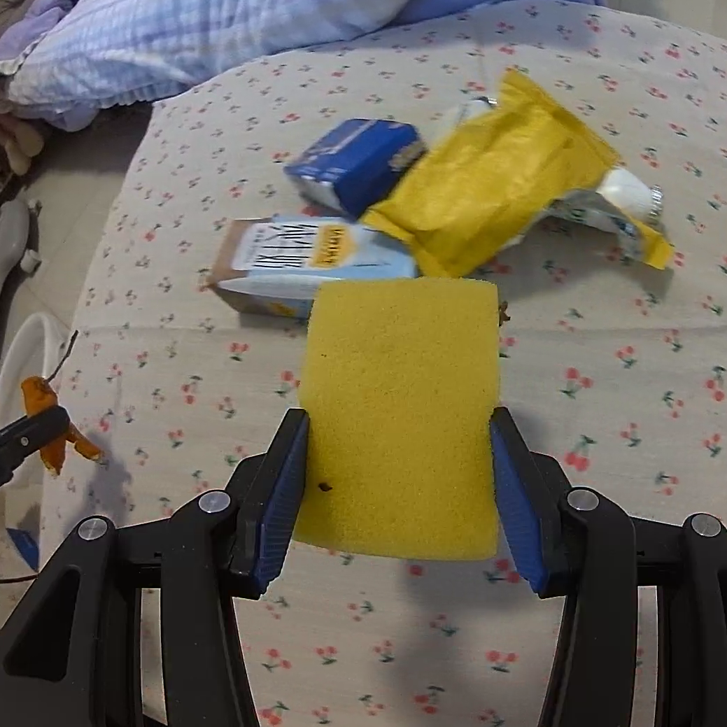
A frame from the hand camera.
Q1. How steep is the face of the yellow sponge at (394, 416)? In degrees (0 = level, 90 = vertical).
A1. 7°

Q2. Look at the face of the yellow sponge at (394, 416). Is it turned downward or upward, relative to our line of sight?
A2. up

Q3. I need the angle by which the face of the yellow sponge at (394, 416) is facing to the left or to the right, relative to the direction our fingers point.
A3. left by 8°

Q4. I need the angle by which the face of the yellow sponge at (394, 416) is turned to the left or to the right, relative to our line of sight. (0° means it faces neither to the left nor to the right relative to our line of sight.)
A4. left by 7°

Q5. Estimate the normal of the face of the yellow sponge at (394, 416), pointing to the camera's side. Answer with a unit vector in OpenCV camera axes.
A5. (-0.18, -0.33, -0.93)

